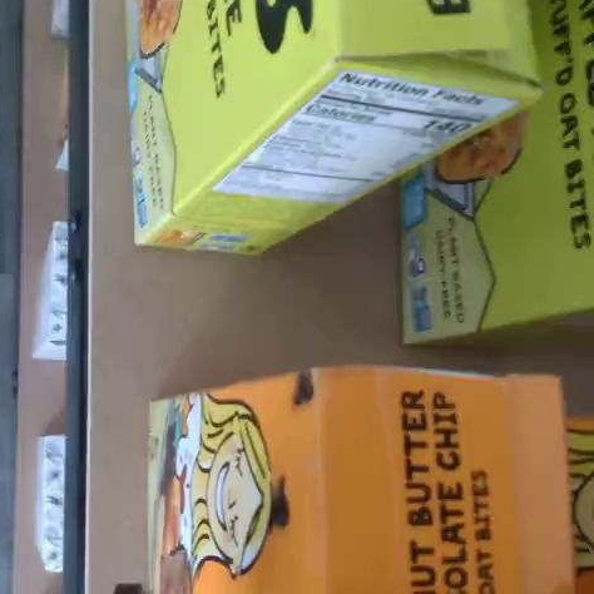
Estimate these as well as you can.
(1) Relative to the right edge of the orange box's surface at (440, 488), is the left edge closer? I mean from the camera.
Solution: Yes
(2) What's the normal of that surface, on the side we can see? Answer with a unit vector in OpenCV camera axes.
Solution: x=0.38, y=-0.19, z=-0.91
